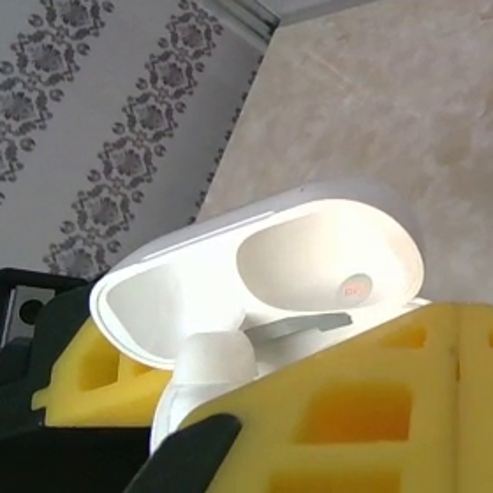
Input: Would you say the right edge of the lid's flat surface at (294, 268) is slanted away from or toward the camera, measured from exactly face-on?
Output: Toward
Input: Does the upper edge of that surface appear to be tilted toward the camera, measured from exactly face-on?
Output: Yes
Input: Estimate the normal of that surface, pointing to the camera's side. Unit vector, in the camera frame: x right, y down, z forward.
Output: (-0.44, 0.60, -0.67)
